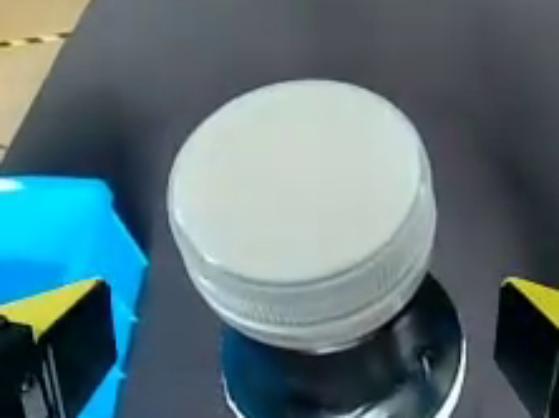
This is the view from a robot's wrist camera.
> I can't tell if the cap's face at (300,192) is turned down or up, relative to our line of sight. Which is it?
Up.
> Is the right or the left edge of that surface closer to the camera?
The right edge.
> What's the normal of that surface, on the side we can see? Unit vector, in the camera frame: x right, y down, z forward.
[-0.18, -0.49, -0.85]
